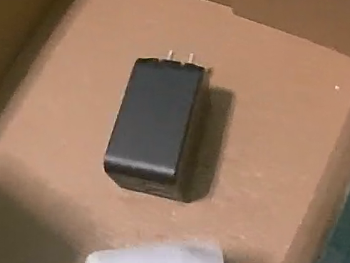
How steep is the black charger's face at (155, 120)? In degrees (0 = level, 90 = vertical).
3°
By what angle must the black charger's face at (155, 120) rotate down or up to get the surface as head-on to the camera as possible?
Turn it down by 23°
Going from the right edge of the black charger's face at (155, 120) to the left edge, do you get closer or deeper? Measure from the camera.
Deeper
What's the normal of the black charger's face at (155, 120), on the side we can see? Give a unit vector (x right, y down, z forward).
(-0.13, -0.36, -0.92)
